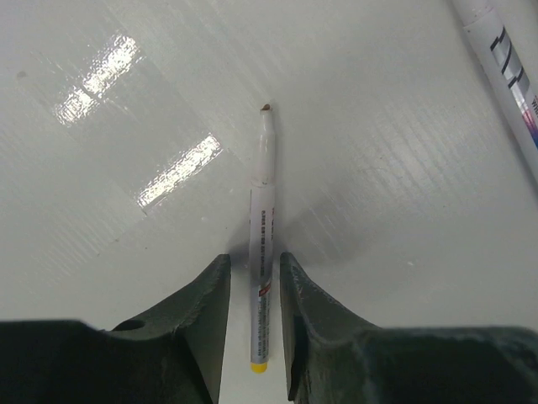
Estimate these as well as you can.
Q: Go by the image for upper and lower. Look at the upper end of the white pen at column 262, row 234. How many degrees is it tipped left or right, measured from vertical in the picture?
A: Right by 2°
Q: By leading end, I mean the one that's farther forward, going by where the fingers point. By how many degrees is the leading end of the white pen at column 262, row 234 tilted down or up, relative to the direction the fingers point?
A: Up by 60°
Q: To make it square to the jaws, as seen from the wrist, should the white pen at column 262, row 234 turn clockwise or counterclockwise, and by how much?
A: Turn it counterclockwise by 3°
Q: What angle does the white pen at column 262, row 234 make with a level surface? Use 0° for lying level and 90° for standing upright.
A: 5°
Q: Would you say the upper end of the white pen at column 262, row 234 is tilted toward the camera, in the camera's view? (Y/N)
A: Y
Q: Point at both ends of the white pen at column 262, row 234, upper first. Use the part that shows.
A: column 267, row 104 and column 257, row 372
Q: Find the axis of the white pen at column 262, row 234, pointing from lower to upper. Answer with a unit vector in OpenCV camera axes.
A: [0.04, -0.96, -0.29]
